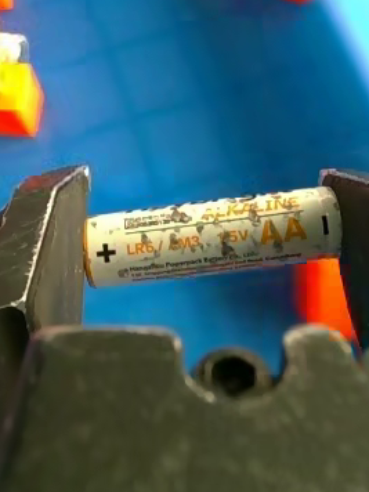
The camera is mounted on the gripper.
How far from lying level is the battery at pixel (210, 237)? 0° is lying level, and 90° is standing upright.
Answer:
4°
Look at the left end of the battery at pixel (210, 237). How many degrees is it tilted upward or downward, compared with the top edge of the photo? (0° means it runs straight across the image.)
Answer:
9° downward
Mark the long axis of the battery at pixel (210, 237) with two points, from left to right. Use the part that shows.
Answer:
(84, 256) and (340, 218)
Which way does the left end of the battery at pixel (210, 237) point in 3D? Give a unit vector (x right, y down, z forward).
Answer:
(-0.99, 0.15, 0.01)
